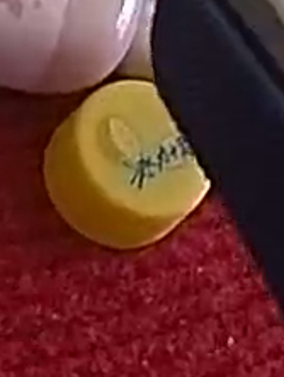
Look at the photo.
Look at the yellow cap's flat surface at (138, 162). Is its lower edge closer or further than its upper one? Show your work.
Normal (right, down, forward): x=0.47, y=-0.40, z=-0.79
Result: Closer

